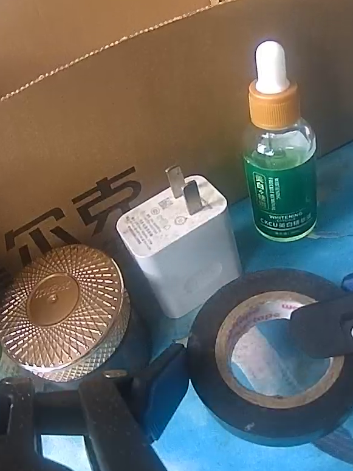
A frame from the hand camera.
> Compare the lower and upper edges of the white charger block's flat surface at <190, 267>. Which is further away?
The lower edge.
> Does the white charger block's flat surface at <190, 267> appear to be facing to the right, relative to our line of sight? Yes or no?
Yes.
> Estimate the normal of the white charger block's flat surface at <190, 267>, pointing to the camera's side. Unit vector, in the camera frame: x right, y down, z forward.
(0.46, 0.57, -0.68)
